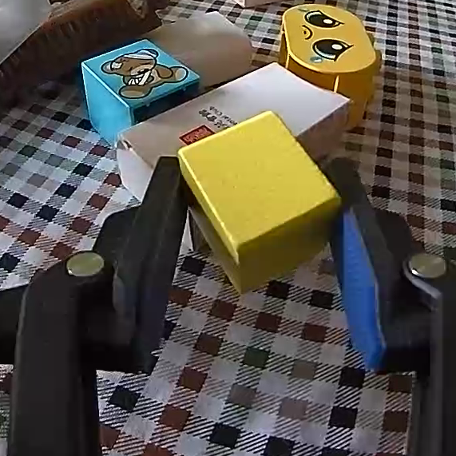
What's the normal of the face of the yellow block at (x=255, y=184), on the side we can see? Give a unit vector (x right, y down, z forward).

x=-0.01, y=-0.43, z=-0.90

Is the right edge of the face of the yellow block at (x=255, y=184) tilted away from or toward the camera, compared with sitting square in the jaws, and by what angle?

1° away

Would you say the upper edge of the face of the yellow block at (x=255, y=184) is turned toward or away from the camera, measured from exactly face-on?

away

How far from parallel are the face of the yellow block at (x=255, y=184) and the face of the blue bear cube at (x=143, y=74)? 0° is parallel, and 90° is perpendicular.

13°

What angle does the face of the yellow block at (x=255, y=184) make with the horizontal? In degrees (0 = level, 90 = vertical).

13°

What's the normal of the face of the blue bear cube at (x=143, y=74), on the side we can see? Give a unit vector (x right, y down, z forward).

x=0.02, y=-0.63, z=-0.78

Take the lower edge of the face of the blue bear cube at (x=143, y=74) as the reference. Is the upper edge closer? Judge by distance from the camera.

no

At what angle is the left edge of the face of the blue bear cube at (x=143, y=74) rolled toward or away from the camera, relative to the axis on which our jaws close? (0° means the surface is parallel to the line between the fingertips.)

3° toward

